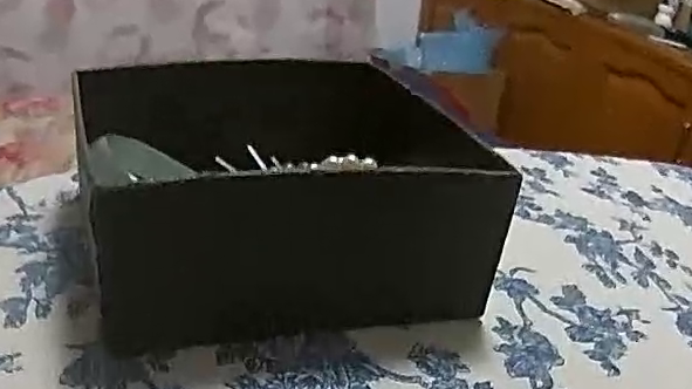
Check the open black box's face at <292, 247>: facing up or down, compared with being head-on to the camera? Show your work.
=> Normal (right, down, forward): x=0.34, y=0.45, z=-0.83
Result: down
